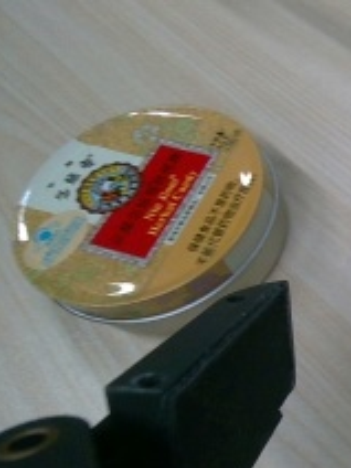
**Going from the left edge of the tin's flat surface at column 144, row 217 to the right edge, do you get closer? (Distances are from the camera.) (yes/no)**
Yes.

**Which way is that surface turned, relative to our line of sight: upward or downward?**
Up.

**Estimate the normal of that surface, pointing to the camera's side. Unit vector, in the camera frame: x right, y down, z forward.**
x=-0.46, y=-0.50, z=-0.74

